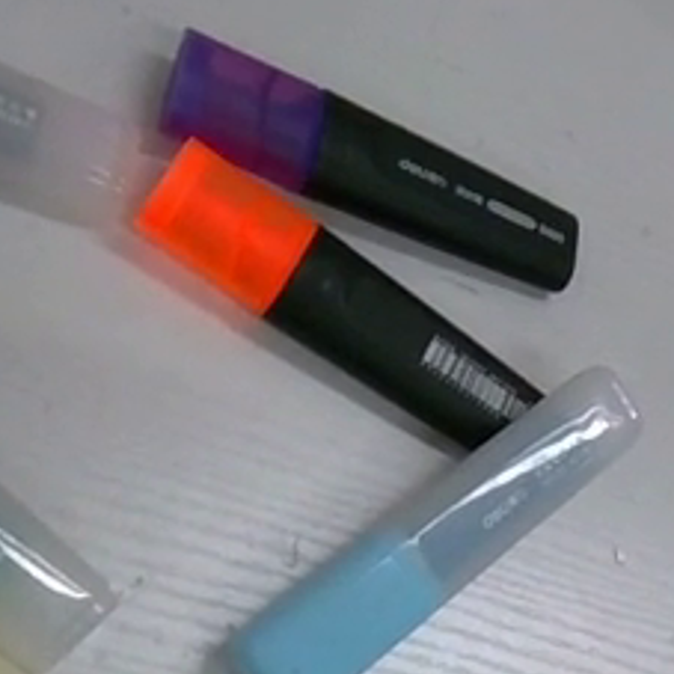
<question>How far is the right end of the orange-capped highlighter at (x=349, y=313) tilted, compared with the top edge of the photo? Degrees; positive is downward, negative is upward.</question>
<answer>35</answer>
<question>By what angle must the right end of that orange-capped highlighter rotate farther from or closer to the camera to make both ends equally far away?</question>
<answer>turn it closer to the camera by 7 deg</answer>
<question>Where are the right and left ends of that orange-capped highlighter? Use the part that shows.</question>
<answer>(x=517, y=430) and (x=160, y=180)</answer>
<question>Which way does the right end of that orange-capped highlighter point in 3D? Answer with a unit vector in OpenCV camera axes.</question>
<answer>[0.82, 0.56, 0.12]</answer>
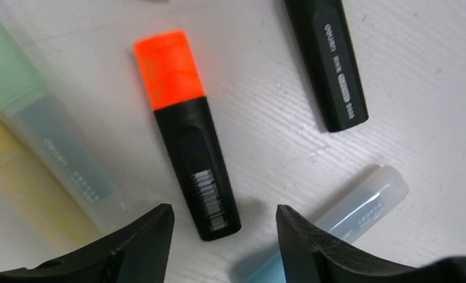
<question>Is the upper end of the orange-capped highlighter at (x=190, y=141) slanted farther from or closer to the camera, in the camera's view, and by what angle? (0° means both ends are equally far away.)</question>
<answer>closer by 5 deg</answer>
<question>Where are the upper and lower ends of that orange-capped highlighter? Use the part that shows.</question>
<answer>(x=156, y=35) and (x=221, y=236)</answer>
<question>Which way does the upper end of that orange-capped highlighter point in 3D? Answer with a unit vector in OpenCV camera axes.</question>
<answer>[-0.28, -0.95, -0.11]</answer>
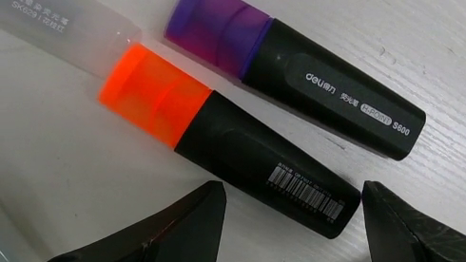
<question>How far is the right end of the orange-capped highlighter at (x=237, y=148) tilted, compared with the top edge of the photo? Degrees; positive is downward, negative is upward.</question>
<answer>34</answer>
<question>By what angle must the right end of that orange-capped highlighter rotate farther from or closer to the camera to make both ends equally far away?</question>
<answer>turn it closer to the camera by 5 deg</answer>
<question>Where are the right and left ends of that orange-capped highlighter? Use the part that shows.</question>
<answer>(x=347, y=222) and (x=116, y=65)</answer>
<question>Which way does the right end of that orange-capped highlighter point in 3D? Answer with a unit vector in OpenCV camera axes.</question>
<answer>[0.82, 0.57, 0.04]</answer>
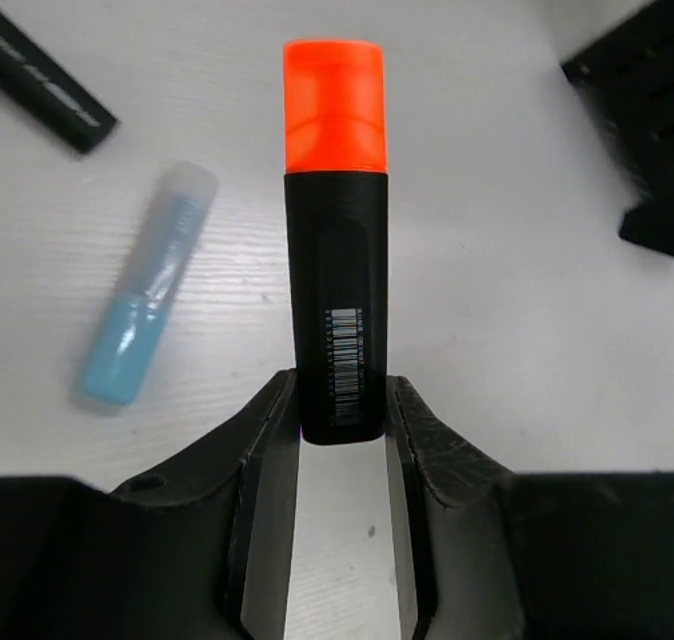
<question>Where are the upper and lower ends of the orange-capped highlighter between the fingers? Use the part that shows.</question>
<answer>(x=337, y=40) and (x=341, y=443)</answer>
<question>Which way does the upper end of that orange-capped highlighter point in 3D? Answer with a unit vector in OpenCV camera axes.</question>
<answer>[-0.01, -0.99, -0.15]</answer>
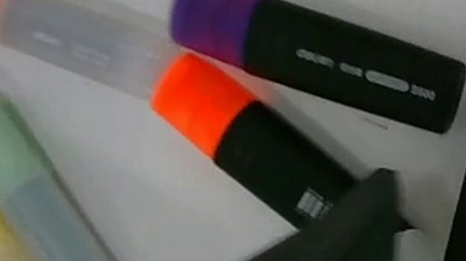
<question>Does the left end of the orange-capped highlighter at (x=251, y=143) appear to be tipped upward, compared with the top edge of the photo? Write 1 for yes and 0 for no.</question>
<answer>1</answer>
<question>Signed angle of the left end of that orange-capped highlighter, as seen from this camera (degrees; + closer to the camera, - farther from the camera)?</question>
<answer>-24</answer>
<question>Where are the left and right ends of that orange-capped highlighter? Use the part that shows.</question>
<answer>(x=164, y=72) and (x=333, y=210)</answer>
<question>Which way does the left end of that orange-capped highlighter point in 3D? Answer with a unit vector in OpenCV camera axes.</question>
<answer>[-0.68, -0.60, 0.42]</answer>
